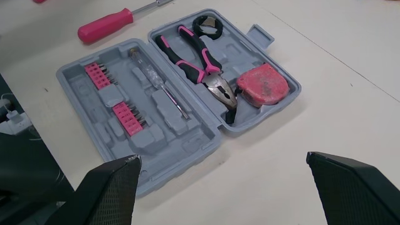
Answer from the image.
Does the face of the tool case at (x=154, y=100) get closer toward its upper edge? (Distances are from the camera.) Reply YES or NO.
NO

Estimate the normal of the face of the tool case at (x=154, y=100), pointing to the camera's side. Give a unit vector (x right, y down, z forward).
[-0.01, -0.53, -0.85]

